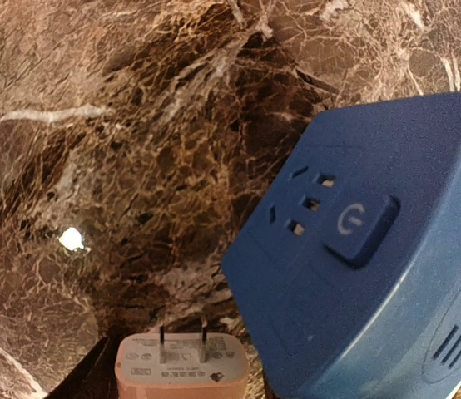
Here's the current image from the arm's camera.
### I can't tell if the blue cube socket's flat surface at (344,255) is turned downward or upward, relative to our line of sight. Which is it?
Up

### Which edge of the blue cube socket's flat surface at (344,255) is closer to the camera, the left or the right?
Right

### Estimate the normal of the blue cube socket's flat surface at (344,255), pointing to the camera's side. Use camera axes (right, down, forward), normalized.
x=-0.82, y=-0.50, z=-0.29

